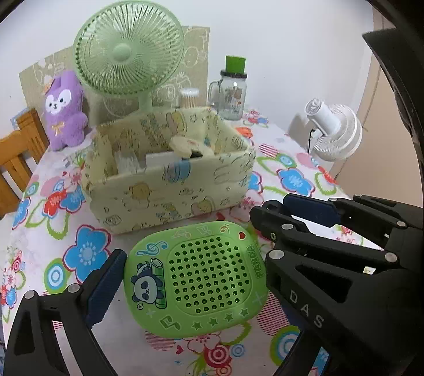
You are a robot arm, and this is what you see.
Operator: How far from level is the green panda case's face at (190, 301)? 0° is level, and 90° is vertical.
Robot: 4°.
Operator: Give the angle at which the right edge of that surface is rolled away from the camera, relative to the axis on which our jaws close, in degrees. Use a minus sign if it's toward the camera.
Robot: 0
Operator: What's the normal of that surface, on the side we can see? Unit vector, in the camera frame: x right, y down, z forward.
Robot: (0.09, -0.65, -0.76)
